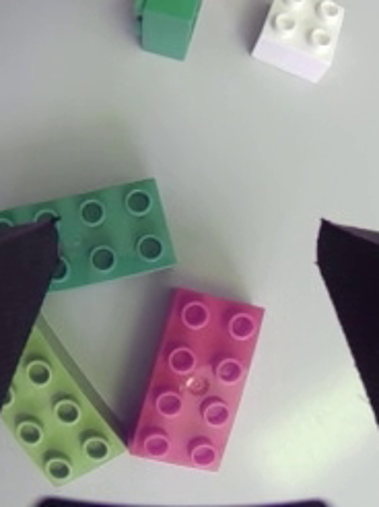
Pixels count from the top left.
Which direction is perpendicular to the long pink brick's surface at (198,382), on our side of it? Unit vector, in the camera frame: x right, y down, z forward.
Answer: [0.11, -0.05, -0.99]
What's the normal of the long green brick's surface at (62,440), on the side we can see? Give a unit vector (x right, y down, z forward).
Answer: [0.16, -0.09, -0.98]
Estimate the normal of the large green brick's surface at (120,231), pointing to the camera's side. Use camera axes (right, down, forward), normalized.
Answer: [0.11, -0.10, -0.99]
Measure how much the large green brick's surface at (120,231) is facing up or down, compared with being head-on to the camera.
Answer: up by 9°
